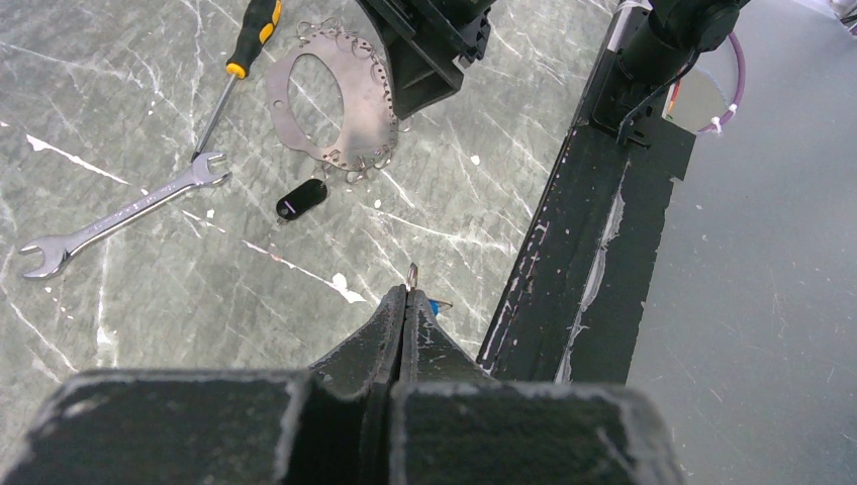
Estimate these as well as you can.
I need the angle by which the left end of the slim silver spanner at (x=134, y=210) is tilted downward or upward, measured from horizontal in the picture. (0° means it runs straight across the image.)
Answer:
28 degrees down
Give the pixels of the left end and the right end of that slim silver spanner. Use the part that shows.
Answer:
(x=19, y=272) and (x=227, y=159)
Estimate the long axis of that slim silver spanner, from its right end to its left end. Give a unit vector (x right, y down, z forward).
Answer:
(-0.77, 0.55, -0.32)
